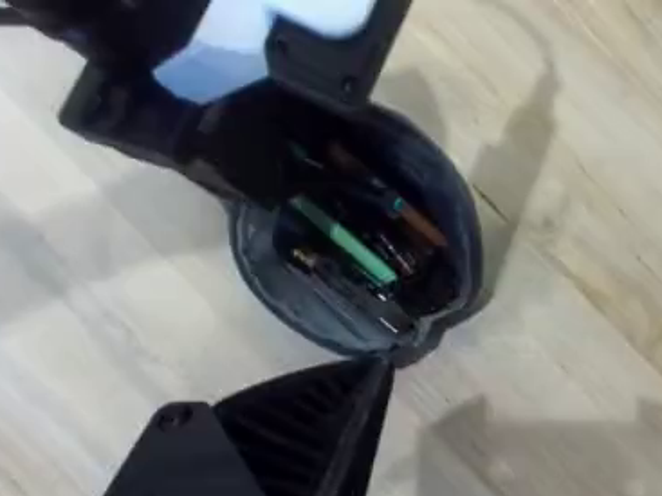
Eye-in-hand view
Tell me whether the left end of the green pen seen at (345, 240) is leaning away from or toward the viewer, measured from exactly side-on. Away.
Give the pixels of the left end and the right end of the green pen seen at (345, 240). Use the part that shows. (295, 196) and (393, 282)
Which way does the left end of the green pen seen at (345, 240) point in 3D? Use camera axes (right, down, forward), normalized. x=-0.70, y=-0.63, z=0.35
